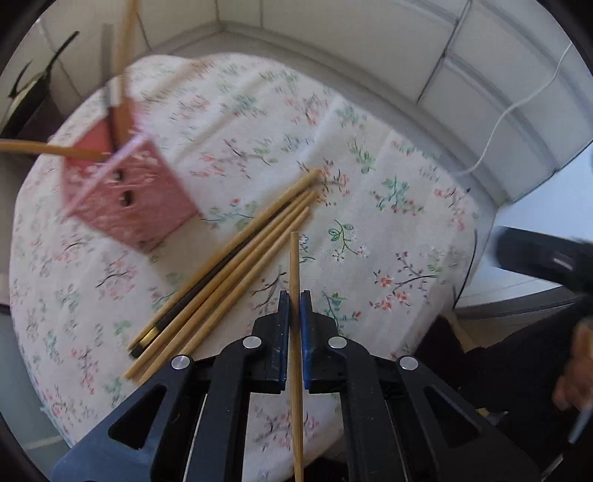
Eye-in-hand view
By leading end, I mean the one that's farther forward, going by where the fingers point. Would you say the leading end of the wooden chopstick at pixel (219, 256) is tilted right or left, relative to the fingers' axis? Right.
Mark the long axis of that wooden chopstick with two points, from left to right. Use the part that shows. (127, 348) and (319, 170)
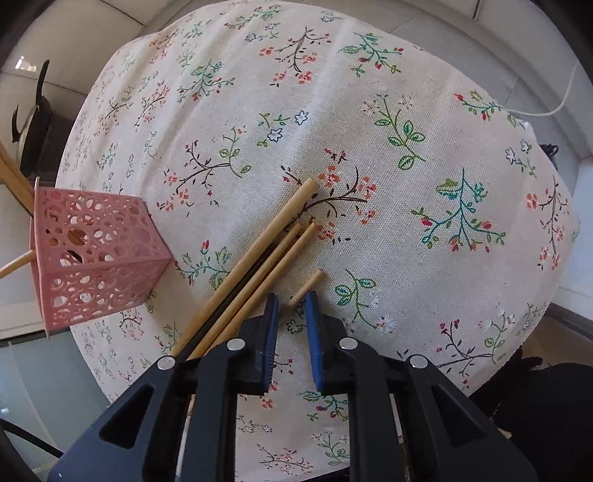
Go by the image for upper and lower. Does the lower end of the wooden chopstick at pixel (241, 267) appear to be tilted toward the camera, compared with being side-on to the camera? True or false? False.
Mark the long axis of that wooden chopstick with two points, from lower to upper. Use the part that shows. (172, 355) and (315, 181)
